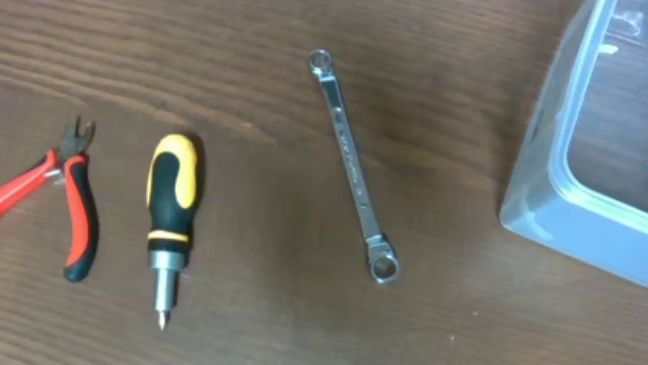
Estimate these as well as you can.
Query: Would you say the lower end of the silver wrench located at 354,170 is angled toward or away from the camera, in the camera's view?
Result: toward
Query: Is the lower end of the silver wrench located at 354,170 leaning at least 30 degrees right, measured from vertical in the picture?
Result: nope
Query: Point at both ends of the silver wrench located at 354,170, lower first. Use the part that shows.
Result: 386,283 and 319,49
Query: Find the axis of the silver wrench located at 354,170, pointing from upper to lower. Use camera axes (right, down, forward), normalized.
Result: (0.26, 0.92, -0.30)
